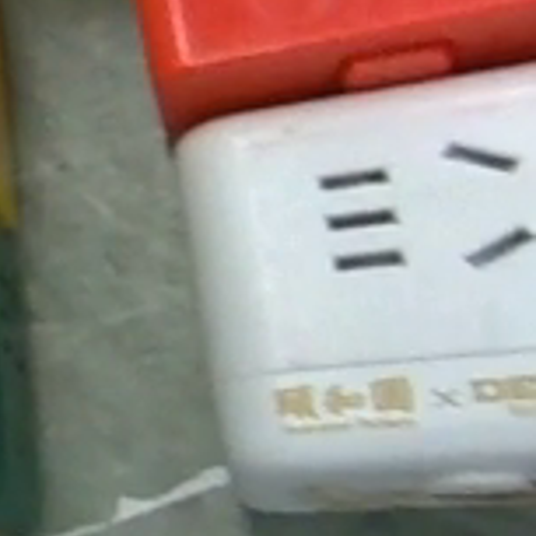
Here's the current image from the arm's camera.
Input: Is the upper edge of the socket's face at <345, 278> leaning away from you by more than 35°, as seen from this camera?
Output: no
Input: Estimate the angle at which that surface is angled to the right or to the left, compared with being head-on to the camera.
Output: 0°
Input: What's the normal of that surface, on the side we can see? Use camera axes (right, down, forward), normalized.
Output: [-0.03, -0.24, -0.97]
